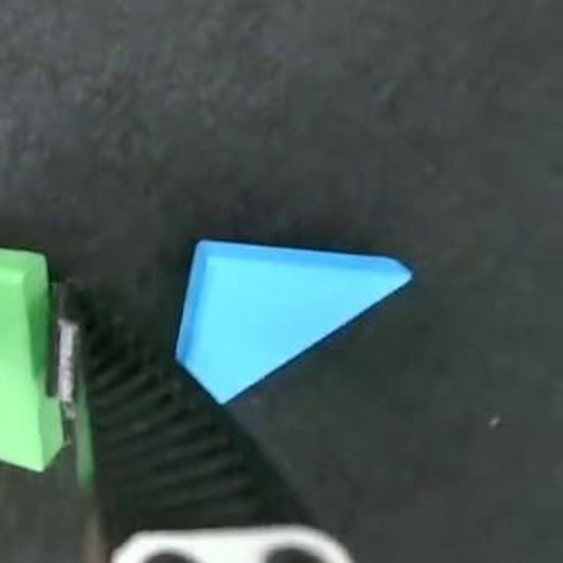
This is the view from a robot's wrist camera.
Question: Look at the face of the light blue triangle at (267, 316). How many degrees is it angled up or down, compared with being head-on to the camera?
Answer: down by 30 deg

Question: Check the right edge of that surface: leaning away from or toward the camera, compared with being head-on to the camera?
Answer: away

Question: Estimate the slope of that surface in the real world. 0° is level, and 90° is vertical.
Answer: 1 deg

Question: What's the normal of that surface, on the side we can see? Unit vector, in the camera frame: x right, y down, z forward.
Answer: [0.30, 0.44, -0.84]

